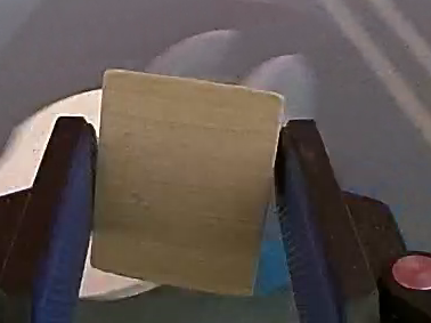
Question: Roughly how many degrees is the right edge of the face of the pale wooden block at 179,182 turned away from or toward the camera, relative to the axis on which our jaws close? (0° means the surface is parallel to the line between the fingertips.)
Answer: Toward the camera by 7°

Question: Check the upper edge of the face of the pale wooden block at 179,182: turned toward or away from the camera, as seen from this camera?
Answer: Toward the camera

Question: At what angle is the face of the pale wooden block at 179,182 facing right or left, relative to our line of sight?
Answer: Left by 8°

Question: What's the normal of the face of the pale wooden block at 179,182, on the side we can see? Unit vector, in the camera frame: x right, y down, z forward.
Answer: x=-0.07, y=0.39, z=-0.92

